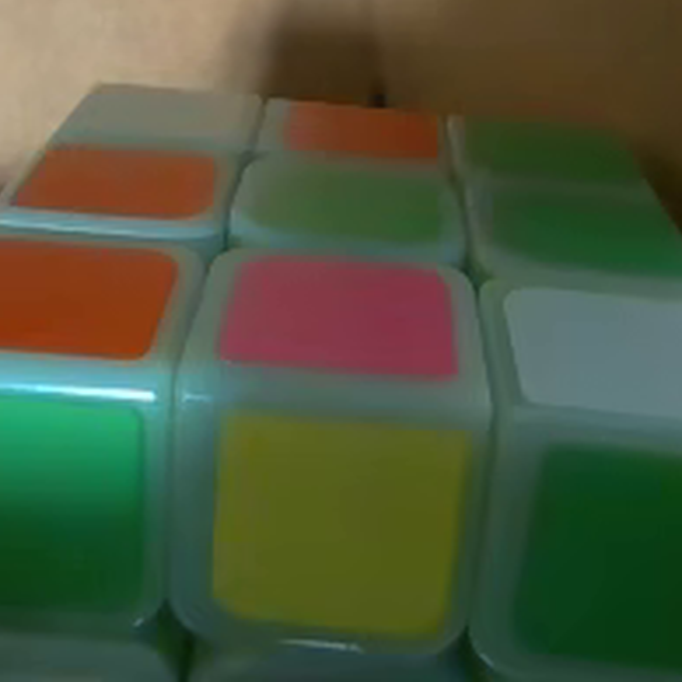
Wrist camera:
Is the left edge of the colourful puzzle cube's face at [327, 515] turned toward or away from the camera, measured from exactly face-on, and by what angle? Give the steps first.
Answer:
Normal (right, down, forward): x=0.01, y=0.49, z=-0.87
Result: 0°
